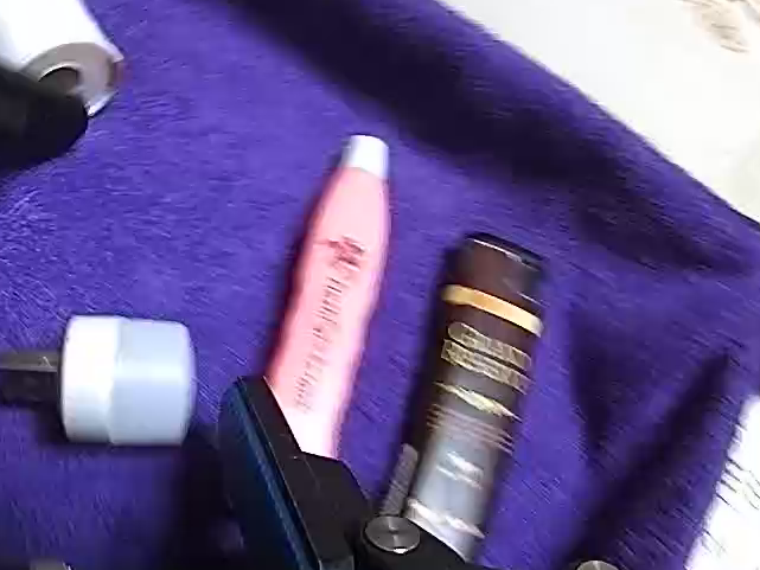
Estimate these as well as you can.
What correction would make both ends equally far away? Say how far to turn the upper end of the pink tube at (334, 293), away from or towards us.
turn it 29° towards us

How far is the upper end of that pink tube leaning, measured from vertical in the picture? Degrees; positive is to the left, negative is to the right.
-15

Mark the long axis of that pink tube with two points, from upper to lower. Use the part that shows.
(370, 136) and (289, 446)

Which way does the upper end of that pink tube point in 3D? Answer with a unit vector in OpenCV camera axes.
(0.19, -0.85, 0.48)

